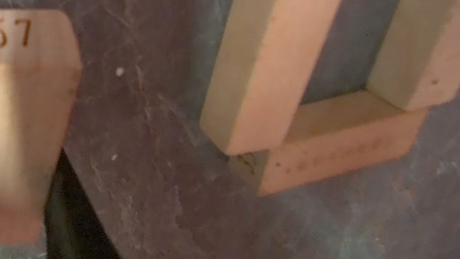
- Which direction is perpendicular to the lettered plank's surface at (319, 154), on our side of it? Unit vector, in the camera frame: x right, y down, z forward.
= (0.63, 0.60, -0.49)
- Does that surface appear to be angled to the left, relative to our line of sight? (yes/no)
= No
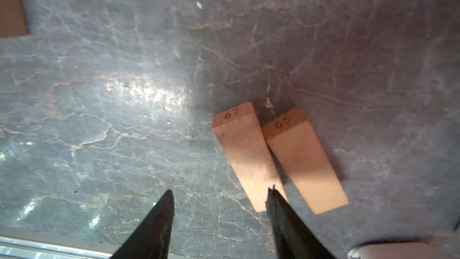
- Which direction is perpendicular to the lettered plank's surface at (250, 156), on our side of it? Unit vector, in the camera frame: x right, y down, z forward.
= (0.01, 0.56, -0.83)
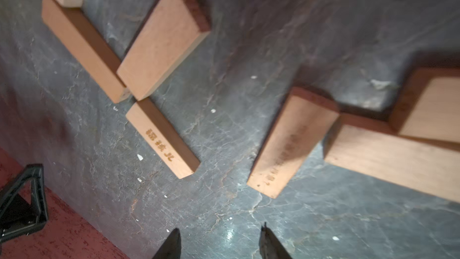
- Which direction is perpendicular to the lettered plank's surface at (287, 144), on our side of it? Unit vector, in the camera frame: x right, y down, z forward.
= (-0.34, 0.49, -0.80)
